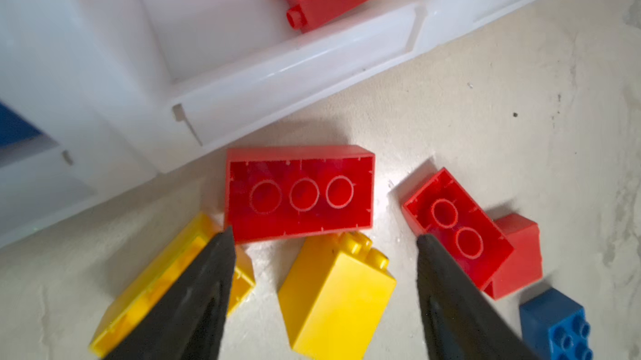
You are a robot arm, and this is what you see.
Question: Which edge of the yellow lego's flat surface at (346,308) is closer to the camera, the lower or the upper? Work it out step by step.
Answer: Normal (right, down, forward): x=0.28, y=0.27, z=-0.92
Result: Upper

